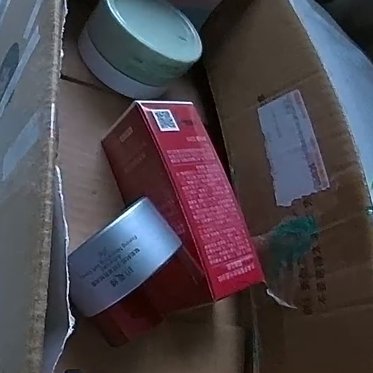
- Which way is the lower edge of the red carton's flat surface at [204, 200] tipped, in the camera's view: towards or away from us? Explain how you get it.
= Normal (right, down, forward): x=0.57, y=-0.43, z=-0.70
Result: Towards.
